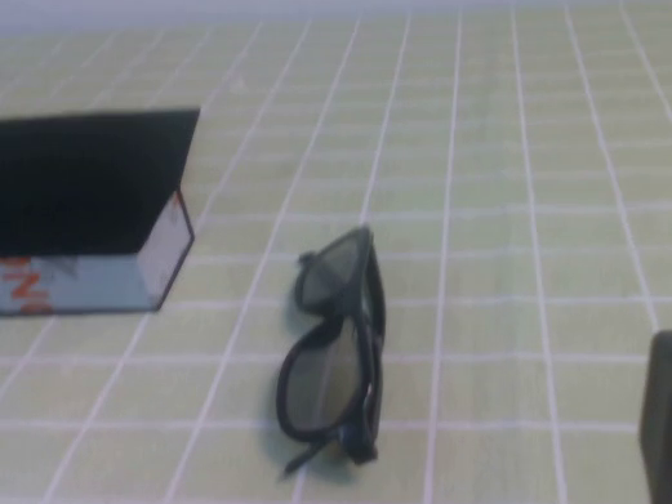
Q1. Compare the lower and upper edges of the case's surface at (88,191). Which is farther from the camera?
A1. The upper edge

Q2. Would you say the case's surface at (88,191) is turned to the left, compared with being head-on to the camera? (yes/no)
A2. Yes

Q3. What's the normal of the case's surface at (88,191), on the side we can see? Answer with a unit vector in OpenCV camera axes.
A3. x=-0.17, y=-0.69, z=-0.70

